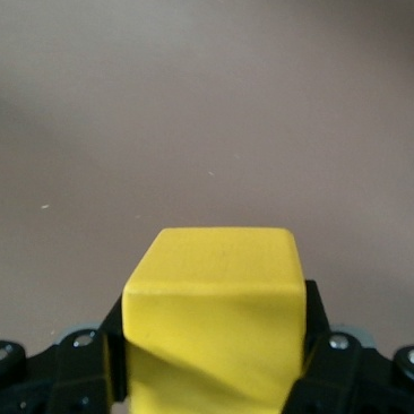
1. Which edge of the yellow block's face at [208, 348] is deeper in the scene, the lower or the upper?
lower
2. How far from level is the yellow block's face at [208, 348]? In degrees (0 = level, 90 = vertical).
3 degrees
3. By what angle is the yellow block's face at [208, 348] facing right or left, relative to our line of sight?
6 degrees left
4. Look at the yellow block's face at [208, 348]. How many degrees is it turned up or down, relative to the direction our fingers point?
1 degree down
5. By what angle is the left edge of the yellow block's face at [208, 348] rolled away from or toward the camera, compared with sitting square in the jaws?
0 degrees
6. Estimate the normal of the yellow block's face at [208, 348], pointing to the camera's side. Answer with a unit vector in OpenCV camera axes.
x=-0.10, y=0.27, z=-0.96
